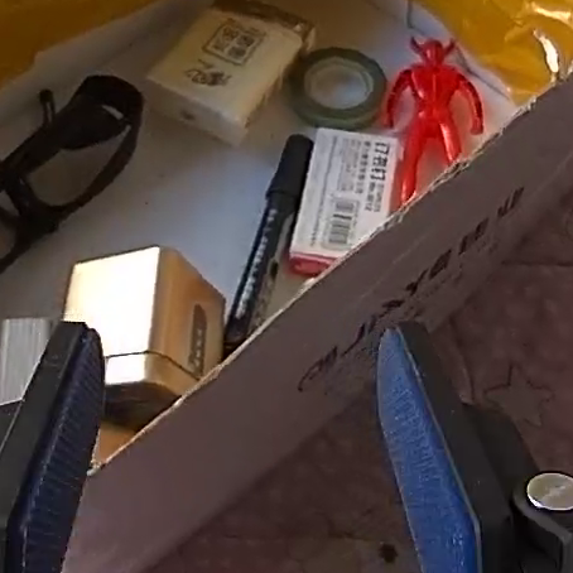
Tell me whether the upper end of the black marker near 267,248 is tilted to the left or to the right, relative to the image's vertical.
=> right
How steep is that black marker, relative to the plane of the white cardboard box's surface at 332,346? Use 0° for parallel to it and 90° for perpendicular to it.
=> 32 degrees
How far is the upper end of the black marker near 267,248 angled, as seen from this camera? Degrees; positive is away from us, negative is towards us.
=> 29
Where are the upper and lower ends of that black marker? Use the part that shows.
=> 304,135 and 228,361
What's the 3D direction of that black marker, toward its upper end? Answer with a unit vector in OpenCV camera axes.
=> [0.27, -0.86, 0.44]
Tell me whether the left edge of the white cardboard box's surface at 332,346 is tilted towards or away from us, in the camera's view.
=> towards
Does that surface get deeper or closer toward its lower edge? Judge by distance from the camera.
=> deeper
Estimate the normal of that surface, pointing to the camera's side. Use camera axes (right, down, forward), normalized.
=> [0.67, 0.64, -0.37]
